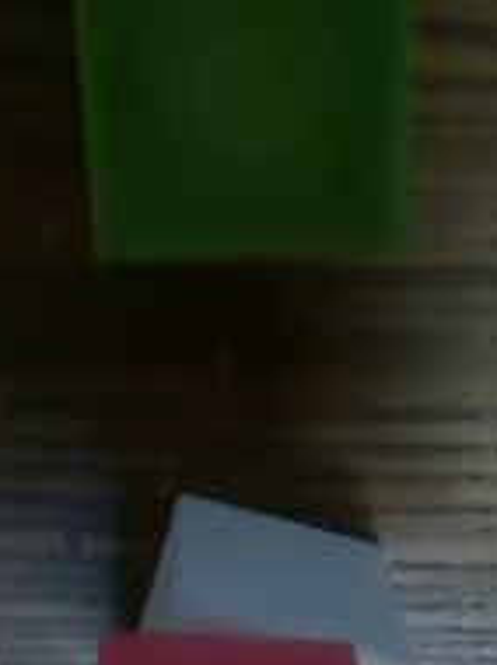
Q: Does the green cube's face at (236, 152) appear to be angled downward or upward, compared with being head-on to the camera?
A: Down.
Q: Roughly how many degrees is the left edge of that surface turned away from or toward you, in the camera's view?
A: Toward by 2°.
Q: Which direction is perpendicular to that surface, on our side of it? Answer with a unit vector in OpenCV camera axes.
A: (0.05, 0.31, -0.95)
